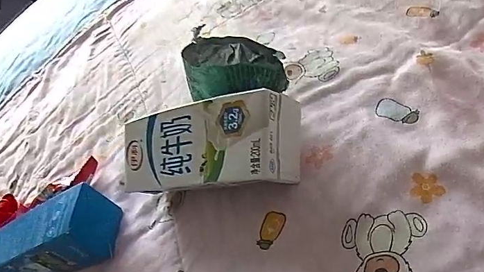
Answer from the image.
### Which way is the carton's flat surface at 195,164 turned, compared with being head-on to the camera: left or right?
Left.

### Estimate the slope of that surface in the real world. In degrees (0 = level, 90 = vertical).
29°.

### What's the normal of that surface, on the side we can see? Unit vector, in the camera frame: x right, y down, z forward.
[-0.56, -0.15, -0.81]

